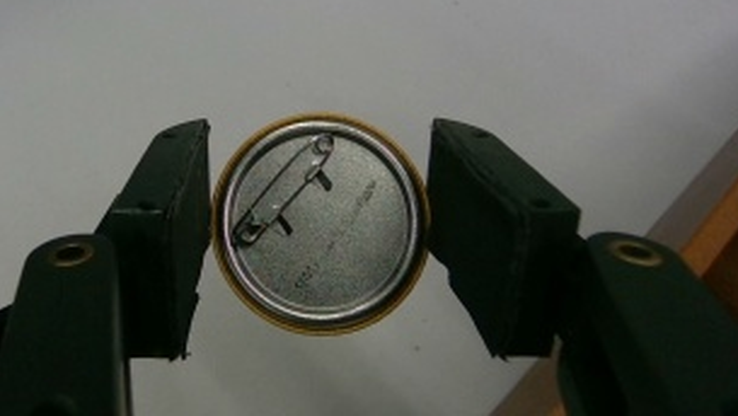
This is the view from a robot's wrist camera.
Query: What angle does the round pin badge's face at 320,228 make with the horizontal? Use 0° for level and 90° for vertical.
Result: 11°
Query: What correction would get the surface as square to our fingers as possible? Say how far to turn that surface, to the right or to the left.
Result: turn it right by 1°
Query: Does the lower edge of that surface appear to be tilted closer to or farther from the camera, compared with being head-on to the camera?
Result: closer
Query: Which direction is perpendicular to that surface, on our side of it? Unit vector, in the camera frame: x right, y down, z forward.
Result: [0.16, -0.23, -0.96]
